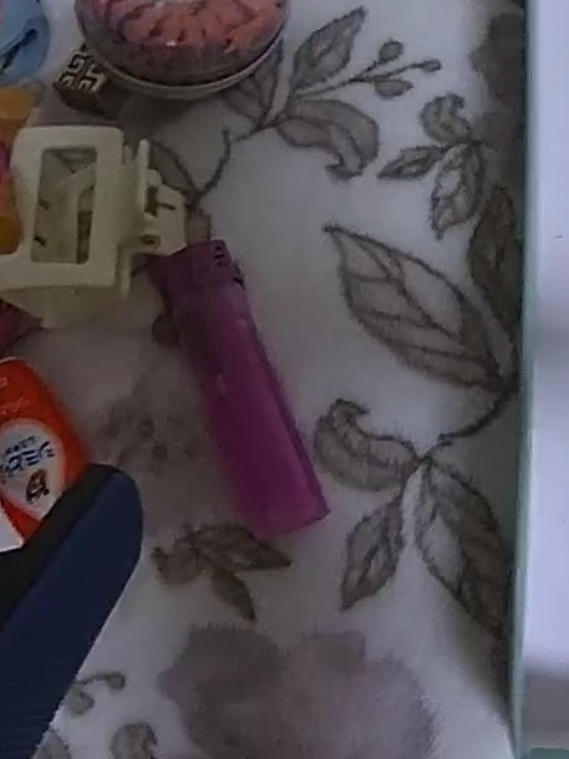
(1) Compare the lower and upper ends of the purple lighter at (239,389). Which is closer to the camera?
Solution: Lower.
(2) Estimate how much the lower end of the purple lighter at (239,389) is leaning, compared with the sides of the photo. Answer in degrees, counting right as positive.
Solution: 21
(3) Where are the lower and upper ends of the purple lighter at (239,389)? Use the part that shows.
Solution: (296,529) and (187,246)
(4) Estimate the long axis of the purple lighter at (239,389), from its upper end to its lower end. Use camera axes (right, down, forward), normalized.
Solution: x=0.36, y=0.88, z=-0.30
